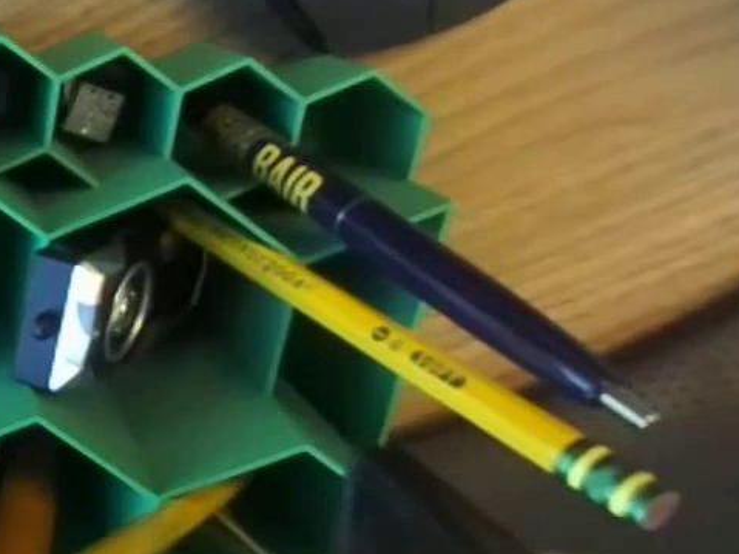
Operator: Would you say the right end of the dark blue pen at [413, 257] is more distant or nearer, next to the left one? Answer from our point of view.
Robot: Nearer
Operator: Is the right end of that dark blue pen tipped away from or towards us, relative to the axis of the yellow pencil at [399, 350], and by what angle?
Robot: 3° away
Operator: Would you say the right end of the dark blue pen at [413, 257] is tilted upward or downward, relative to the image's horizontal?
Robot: Down
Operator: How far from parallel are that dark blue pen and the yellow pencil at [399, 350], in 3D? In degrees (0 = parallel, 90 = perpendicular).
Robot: 7°
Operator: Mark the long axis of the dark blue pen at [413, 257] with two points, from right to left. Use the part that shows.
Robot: [652, 422] and [204, 113]
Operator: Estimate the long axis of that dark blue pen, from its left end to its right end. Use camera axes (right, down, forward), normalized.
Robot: [0.64, 0.53, -0.56]
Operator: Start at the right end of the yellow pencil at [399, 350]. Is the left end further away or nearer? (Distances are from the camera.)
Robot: Further away
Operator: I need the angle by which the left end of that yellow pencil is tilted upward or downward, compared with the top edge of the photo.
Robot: 32° up
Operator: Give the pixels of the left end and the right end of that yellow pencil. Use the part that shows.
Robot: [172, 210] and [669, 516]
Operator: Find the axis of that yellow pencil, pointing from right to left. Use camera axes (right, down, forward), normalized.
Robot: [-0.67, -0.43, 0.60]
